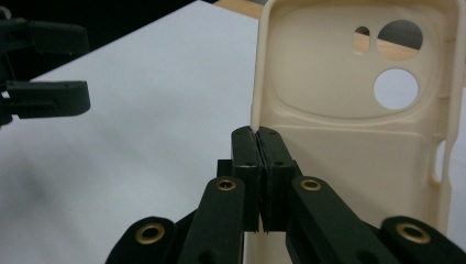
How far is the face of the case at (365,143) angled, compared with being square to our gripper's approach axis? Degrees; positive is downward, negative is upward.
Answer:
-23
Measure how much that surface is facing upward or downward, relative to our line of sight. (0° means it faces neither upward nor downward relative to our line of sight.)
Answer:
3 degrees up
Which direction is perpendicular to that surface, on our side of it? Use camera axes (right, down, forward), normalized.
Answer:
[-0.09, -0.09, -0.99]
